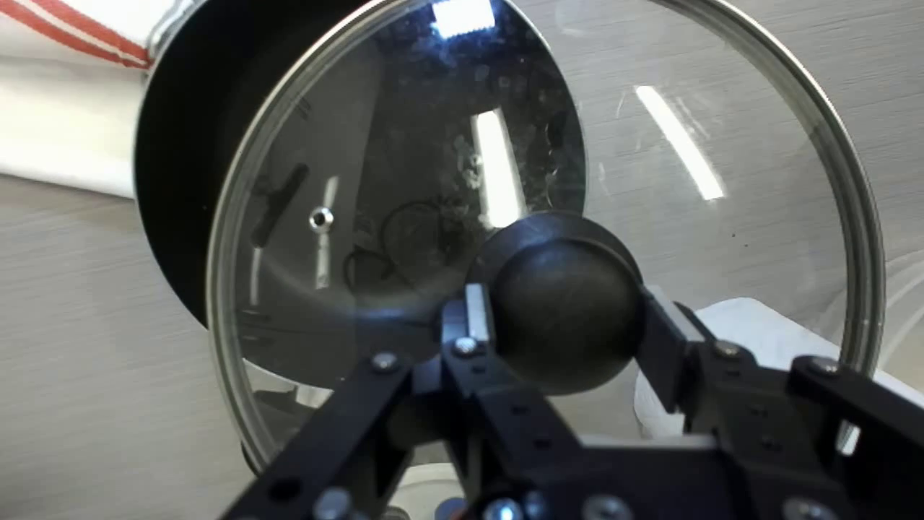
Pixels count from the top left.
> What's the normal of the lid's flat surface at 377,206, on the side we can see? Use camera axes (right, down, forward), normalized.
x=0.00, y=0.08, z=-1.00
